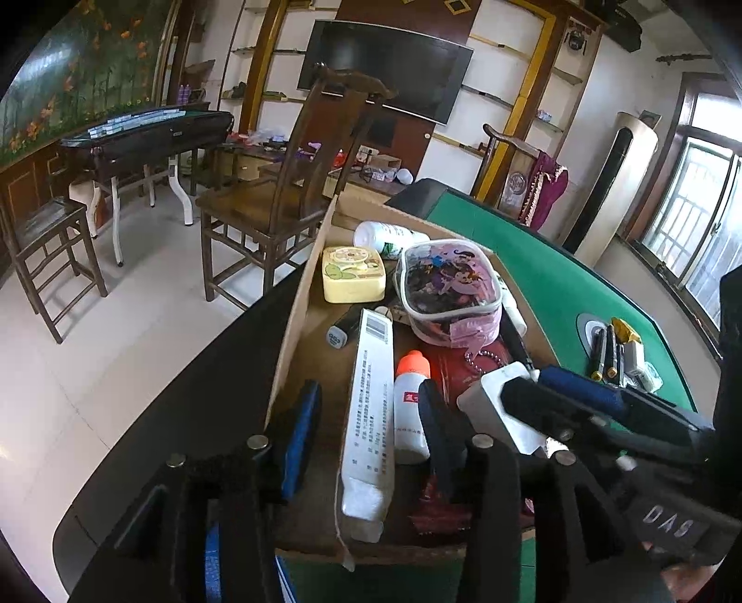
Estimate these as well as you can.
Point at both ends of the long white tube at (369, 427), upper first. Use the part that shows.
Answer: (380, 310) and (358, 542)
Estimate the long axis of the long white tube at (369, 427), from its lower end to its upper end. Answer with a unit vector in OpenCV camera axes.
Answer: (0.07, -0.48, 0.88)
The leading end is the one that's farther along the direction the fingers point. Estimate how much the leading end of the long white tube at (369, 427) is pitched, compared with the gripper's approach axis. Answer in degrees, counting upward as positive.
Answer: 15
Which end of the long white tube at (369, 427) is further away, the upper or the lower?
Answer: upper
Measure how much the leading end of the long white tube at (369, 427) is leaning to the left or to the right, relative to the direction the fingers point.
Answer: right by 5°
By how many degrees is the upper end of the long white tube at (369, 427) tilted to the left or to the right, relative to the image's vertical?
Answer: right by 5°
